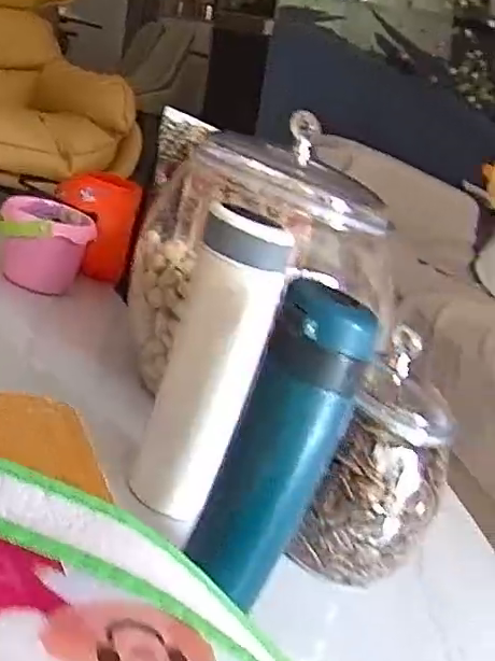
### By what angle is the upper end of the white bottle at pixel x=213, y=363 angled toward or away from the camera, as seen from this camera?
Toward the camera by 19°.

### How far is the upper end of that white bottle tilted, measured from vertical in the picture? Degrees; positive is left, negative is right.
-19

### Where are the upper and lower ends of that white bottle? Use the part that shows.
x=257, y=211 and x=156, y=511

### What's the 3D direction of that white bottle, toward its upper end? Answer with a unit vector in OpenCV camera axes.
[0.35, -0.90, -0.27]

